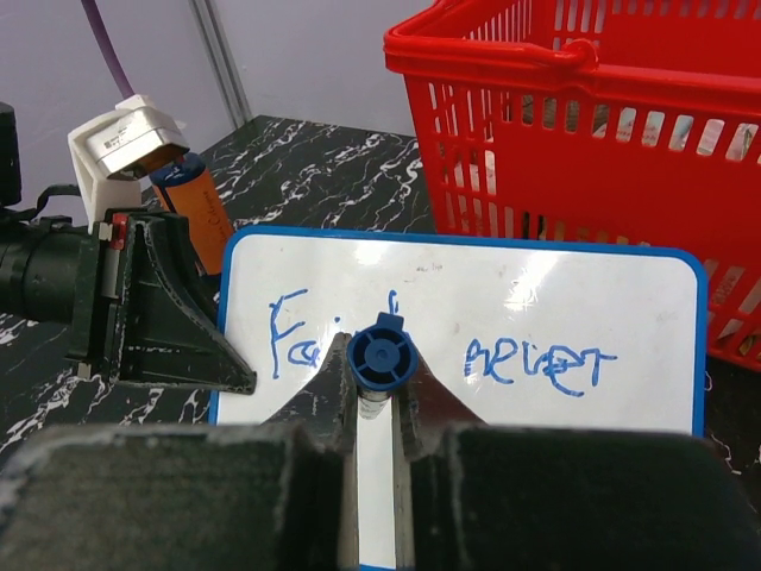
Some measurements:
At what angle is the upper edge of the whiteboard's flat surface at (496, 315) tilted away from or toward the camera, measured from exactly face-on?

Away by 1°

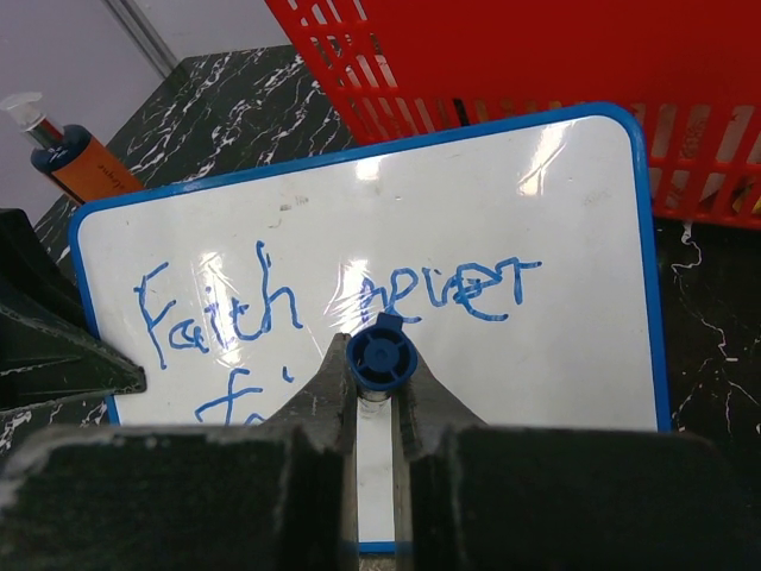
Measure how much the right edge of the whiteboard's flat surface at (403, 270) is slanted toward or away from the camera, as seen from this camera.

Toward by 9°

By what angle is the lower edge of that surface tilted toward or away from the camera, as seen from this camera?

Away by 5°

